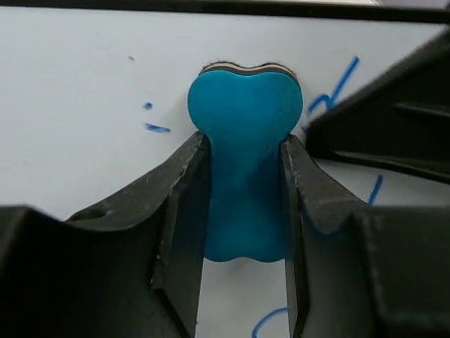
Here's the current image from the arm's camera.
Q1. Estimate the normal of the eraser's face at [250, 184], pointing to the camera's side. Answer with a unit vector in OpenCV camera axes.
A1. (-0.09, 0.40, -0.91)

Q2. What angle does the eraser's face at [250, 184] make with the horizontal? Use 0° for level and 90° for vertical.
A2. 47°

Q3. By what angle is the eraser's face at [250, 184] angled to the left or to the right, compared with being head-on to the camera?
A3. left by 2°

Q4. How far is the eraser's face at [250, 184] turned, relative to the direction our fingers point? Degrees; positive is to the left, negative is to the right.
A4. 0

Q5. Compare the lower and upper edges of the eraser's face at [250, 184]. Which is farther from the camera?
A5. lower

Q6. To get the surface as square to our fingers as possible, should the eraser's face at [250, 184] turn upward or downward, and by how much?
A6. turn it down by 37°

